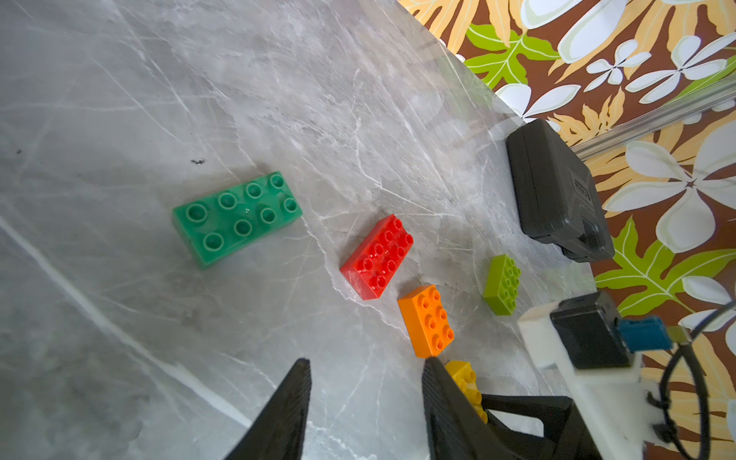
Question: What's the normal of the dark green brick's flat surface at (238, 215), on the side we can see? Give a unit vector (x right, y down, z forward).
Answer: (0.59, -0.29, -0.75)

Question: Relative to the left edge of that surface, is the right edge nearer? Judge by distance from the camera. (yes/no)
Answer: No

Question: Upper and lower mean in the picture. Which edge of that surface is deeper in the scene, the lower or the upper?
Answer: Upper

